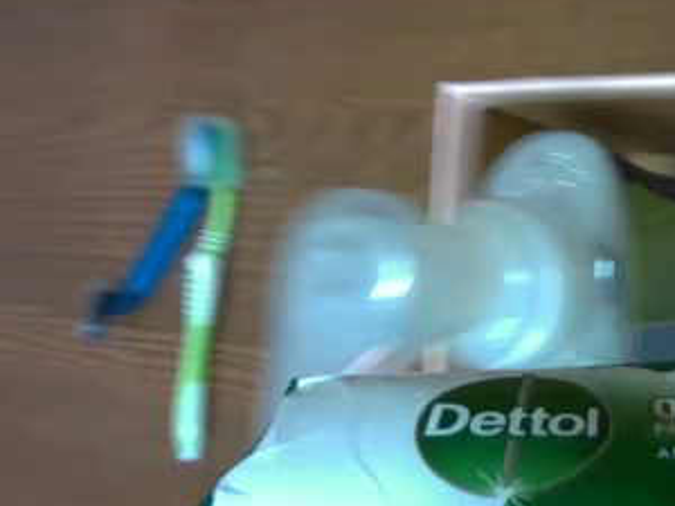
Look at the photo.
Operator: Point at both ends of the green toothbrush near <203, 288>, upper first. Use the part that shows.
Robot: <226, 119> and <181, 460>
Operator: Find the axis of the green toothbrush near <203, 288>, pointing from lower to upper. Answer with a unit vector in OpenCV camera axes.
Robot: (0.17, -0.98, -0.14)
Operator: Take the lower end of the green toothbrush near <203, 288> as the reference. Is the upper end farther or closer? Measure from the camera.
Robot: Closer.
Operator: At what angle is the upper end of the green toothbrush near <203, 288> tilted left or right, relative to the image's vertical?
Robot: 8° right.
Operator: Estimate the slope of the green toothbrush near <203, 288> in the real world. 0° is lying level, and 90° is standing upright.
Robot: 0°.
